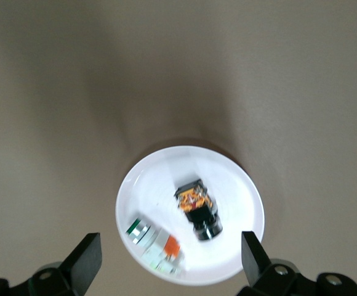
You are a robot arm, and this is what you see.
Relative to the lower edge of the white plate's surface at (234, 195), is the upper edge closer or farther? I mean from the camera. Closer.
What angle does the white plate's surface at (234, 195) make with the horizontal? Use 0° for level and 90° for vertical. 0°.
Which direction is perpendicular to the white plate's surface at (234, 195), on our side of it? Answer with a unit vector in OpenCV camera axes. [-0.18, 0.18, -0.97]
